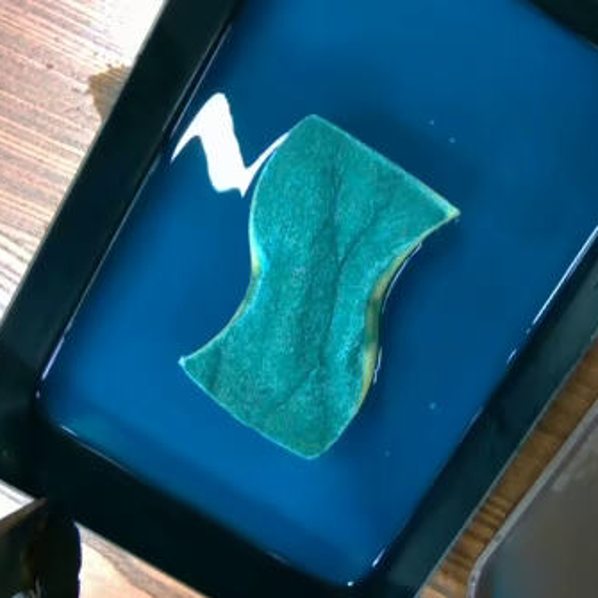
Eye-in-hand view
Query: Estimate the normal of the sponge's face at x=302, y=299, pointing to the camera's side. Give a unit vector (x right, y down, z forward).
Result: (-0.14, 0.14, -0.98)
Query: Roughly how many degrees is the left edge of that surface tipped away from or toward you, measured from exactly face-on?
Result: 8° away from me
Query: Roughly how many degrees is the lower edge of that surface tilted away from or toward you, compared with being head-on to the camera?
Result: 8° away from me
